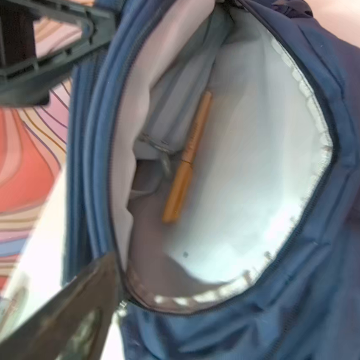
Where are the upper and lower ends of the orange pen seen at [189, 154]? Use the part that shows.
[208, 91] and [168, 224]
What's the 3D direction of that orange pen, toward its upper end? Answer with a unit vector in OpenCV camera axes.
(0.28, -0.96, 0.04)
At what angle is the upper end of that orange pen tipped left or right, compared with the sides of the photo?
17° right.
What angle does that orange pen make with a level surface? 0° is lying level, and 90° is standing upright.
4°.
